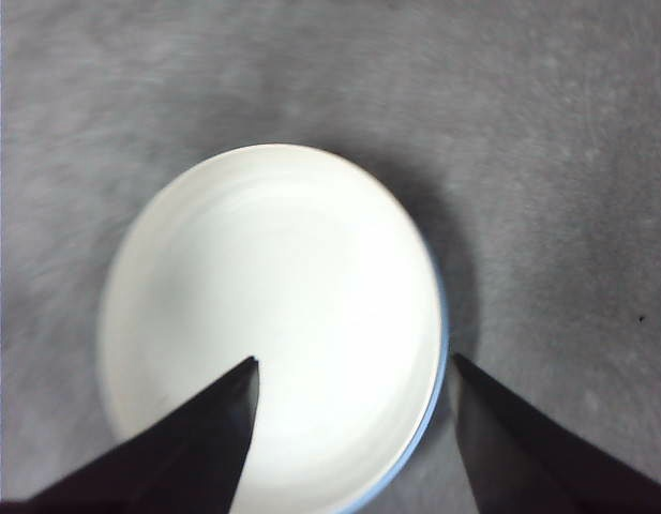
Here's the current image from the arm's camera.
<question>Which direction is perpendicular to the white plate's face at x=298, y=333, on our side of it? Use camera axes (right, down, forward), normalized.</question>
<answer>[-0.44, -0.24, -0.86]</answer>
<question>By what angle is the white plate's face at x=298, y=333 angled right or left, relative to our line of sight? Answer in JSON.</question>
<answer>{"direction": "left", "degrees": 30}</answer>
